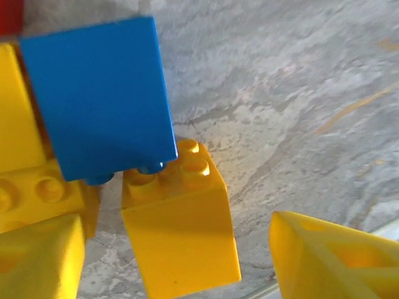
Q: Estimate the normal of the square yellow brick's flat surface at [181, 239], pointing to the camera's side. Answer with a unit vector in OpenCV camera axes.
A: (0.20, 0.42, -0.88)
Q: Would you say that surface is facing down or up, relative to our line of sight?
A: Down
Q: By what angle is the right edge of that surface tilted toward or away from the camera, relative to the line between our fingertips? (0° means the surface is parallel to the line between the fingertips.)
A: 8° away
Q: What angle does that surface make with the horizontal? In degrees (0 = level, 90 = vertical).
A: 0°
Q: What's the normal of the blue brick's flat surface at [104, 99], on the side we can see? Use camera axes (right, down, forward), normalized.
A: (0.19, 0.41, -0.89)
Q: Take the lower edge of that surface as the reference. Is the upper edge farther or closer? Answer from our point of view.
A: Closer
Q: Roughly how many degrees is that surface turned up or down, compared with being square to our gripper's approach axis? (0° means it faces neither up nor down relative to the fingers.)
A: 7° up
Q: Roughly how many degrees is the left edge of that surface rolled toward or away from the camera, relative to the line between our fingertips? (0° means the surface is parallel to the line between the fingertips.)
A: 7° toward
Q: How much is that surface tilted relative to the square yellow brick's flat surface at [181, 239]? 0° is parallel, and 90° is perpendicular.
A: 1°
